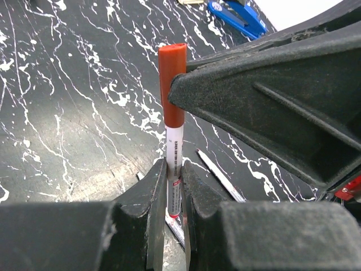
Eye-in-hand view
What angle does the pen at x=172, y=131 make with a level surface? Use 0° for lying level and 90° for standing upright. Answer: 57 deg.
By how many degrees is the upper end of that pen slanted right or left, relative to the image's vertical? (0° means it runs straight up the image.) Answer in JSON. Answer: {"direction": "left", "degrees": 3}
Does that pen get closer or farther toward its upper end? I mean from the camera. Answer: Closer.
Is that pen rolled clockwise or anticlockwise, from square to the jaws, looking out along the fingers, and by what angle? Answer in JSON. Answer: {"direction": "anticlockwise", "degrees": 1}
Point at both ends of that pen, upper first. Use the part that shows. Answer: x=168, y=43 and x=176, y=217
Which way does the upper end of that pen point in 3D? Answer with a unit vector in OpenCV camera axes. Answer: (-0.01, -0.74, -0.67)
